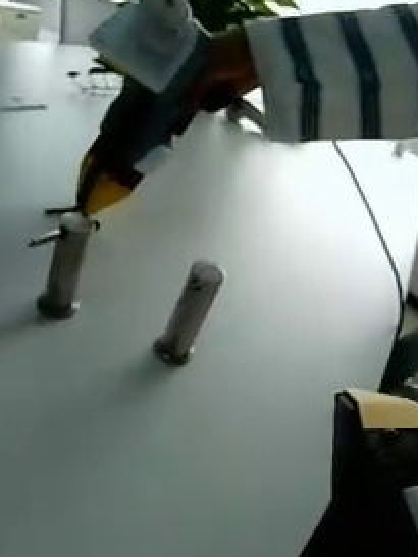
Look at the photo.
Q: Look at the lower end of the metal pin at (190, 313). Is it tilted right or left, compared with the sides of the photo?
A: left
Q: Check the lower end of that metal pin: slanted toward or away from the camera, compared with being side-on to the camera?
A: away from the camera
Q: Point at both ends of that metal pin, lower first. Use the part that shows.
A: (167, 362) and (211, 263)
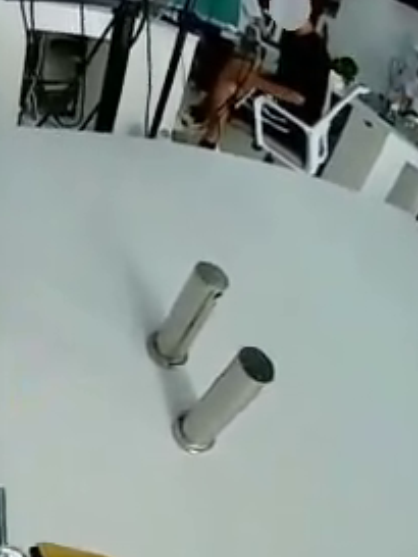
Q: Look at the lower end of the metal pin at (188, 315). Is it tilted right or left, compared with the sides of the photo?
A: left
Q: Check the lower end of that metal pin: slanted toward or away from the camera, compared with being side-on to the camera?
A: away from the camera
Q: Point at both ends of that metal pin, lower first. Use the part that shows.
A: (159, 364) and (215, 265)
